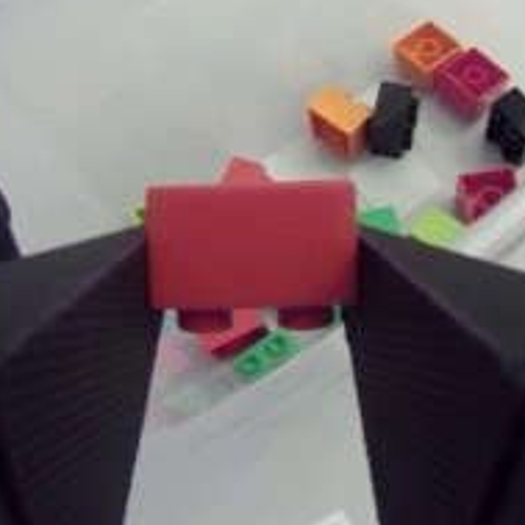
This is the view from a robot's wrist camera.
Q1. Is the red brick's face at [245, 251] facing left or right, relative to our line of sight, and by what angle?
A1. 2 degrees left

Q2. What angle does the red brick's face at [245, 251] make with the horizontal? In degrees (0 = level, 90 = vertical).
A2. 30 degrees

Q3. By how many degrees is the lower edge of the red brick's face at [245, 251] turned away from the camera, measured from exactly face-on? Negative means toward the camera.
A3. 8

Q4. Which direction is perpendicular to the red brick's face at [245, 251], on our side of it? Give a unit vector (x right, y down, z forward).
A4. [0.00, 0.16, -0.99]

